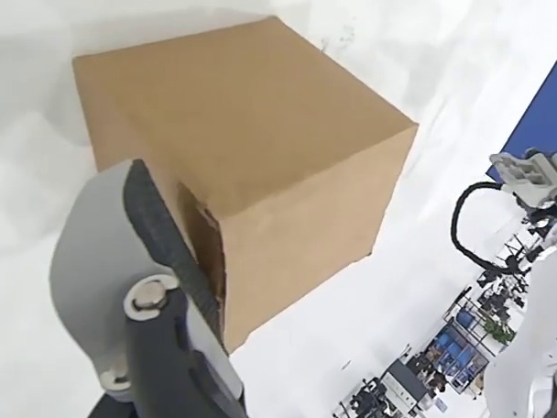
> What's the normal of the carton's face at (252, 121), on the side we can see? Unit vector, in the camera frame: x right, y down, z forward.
x=0.05, y=-0.63, z=-0.77
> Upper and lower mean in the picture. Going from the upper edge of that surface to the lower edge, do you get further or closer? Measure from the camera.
closer
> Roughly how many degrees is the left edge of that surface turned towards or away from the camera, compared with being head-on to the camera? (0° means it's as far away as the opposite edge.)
3 degrees towards
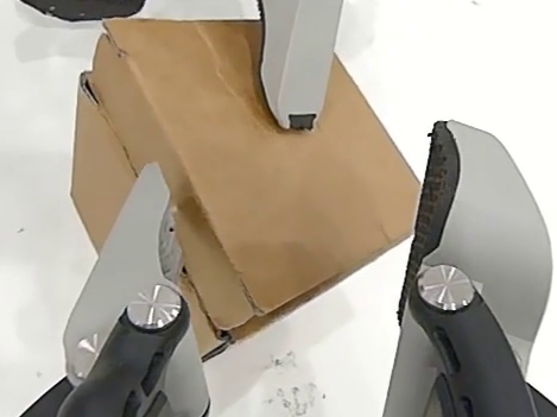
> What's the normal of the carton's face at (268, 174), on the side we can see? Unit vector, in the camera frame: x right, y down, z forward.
x=0.44, y=-0.41, z=-0.80
